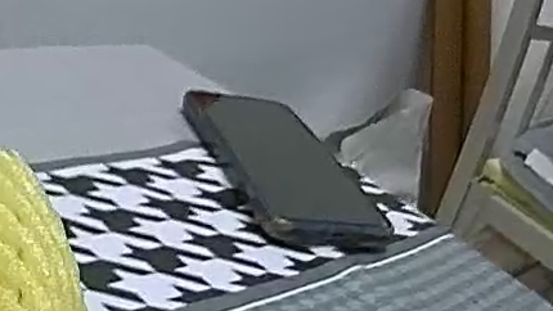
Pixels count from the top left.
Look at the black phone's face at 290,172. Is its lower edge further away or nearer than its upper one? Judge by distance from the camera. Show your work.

Normal (right, down, forward): x=0.29, y=-0.88, z=-0.38
Result: Nearer

